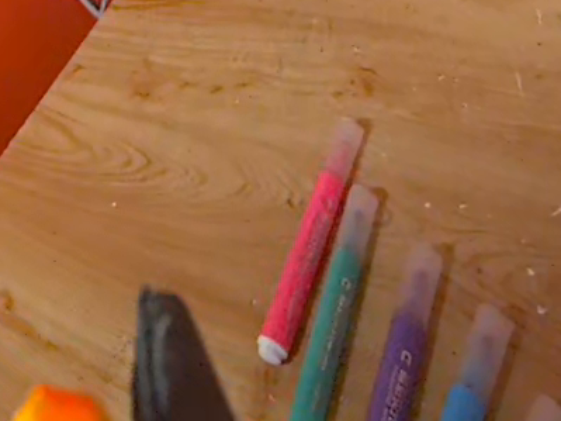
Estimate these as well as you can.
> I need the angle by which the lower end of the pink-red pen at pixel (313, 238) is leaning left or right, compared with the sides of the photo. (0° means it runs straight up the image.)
Left by 19°
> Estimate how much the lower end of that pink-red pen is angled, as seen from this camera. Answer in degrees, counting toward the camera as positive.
28
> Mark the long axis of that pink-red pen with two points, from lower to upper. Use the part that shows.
(269, 364) and (354, 120)
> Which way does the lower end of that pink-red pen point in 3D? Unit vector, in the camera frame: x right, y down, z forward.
(-0.37, 0.80, -0.48)
